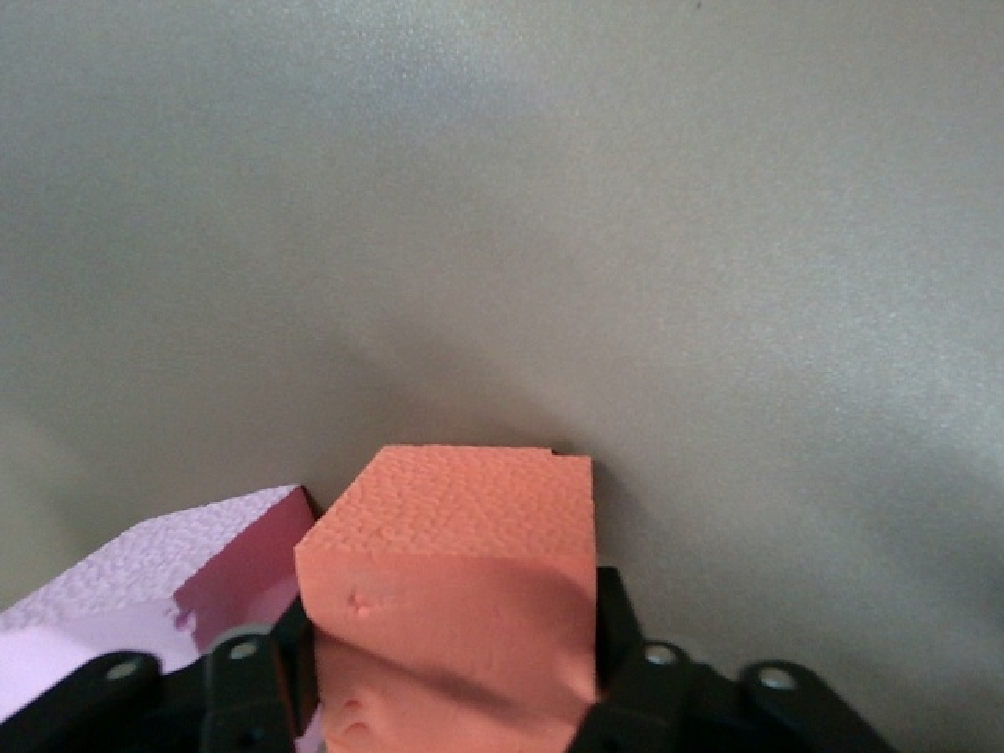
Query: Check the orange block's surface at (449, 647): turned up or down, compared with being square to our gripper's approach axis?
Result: Down
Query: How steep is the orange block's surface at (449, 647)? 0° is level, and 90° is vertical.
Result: 5 degrees
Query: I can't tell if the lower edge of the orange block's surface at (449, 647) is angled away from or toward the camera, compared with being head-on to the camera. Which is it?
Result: Away
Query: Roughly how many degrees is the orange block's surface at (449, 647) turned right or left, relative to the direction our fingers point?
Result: 3 degrees left
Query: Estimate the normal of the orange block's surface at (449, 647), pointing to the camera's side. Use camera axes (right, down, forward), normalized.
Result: (-0.06, 0.22, -0.97)
